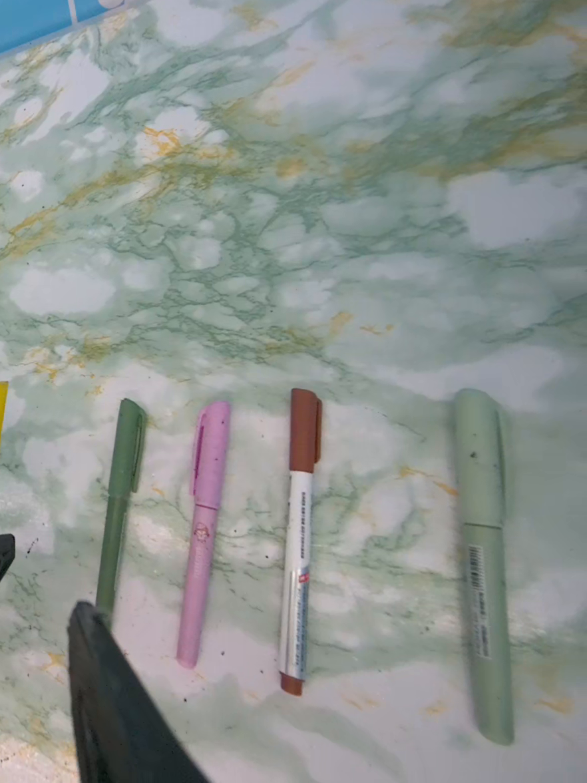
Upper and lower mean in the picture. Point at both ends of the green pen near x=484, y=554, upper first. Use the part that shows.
x=476, y=389 and x=493, y=741
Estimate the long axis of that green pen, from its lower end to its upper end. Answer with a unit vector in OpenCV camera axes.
x=0.03, y=-0.98, z=0.20
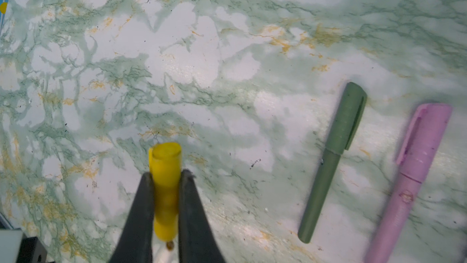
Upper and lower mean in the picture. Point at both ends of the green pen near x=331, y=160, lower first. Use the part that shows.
x=301, y=240 and x=359, y=84
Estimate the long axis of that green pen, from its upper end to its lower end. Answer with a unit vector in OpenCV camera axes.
x=-0.36, y=0.90, z=0.25
